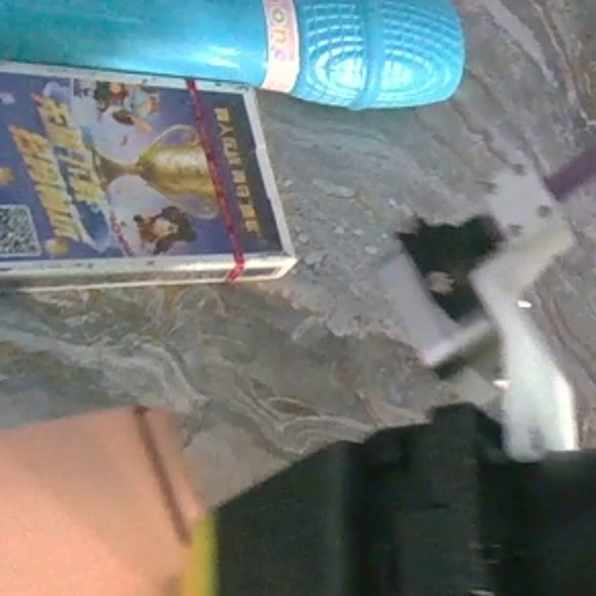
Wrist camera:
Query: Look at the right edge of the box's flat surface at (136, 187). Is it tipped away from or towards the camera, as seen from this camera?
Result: Away
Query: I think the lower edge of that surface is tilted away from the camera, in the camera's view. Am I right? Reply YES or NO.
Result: NO
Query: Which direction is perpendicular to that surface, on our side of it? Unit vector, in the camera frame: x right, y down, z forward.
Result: x=0.29, y=-0.28, z=-0.92
